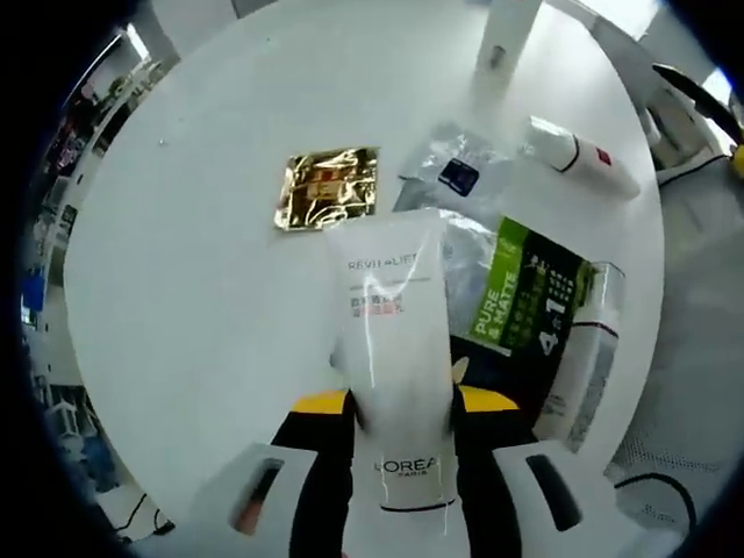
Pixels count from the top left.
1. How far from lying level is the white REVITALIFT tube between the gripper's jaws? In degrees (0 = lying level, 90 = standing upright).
3°
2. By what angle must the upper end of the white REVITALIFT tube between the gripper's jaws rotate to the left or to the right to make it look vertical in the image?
turn it 5° right
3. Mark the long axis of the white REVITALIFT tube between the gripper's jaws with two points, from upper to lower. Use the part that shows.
[388, 212] and [416, 510]
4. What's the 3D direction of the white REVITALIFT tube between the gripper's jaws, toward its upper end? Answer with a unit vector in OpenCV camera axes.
x=-0.08, y=-0.99, z=0.15
